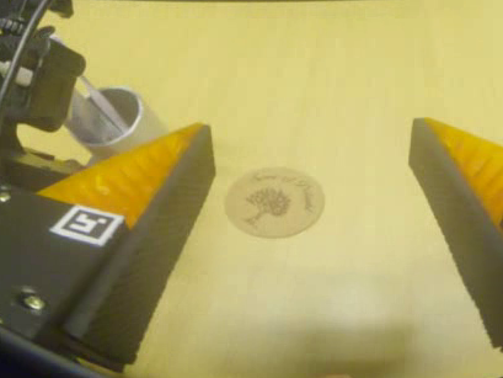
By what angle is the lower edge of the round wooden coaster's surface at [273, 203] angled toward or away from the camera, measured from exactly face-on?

toward by 25 degrees

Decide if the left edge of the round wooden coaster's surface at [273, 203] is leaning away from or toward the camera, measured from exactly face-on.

away

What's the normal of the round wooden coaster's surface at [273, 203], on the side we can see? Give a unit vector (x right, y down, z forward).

x=-0.23, y=-0.46, z=-0.86

